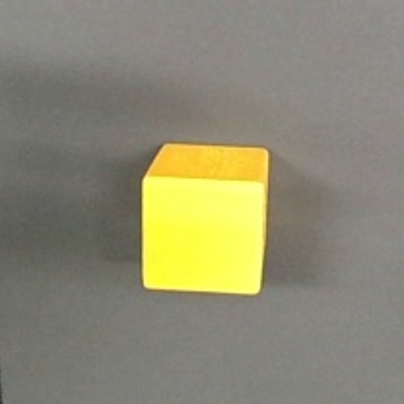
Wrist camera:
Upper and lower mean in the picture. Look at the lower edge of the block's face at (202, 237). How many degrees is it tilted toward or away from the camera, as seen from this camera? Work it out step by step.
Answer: Normal (right, down, forward): [-0.09, 0.34, -0.94]
Result: away by 23 degrees
